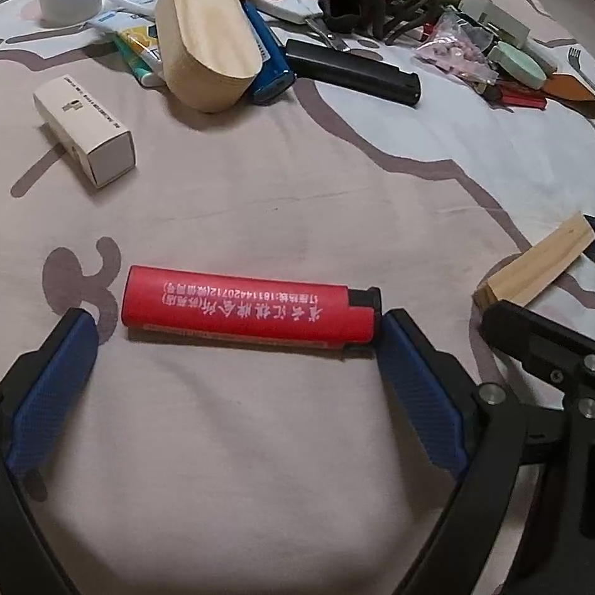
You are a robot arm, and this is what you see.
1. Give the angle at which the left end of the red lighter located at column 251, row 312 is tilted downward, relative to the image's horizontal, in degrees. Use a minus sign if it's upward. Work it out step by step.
Ends: left column 123, row 293; right column 380, row 324
Result: -7
